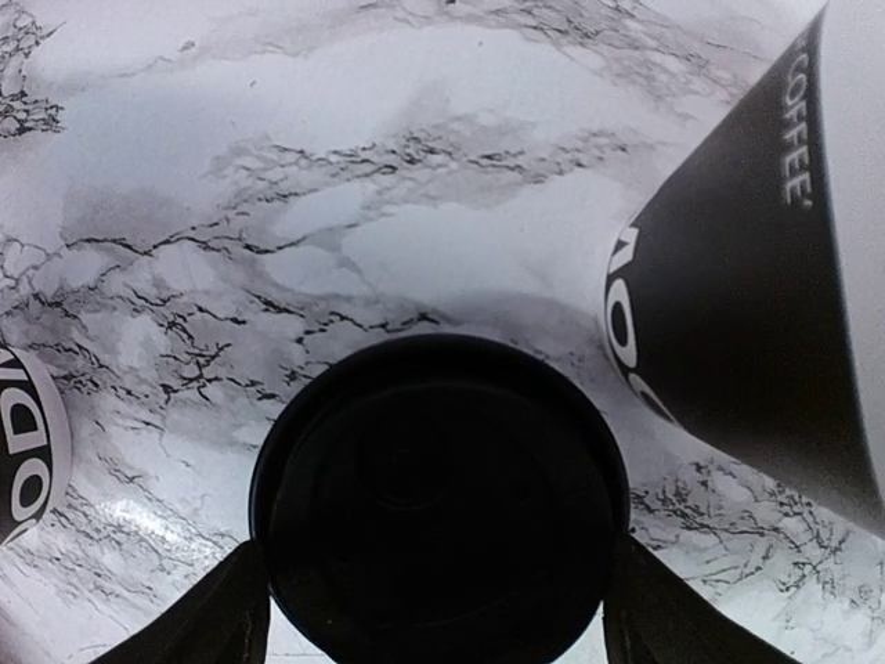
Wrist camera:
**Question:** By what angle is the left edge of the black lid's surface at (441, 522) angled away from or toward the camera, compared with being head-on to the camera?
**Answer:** 0 degrees.

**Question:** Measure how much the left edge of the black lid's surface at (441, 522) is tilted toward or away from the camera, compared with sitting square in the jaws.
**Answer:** Away from the camera by 1 degree.

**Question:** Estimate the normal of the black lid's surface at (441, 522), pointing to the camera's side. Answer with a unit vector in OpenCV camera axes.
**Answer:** x=0.01, y=-0.11, z=-0.99

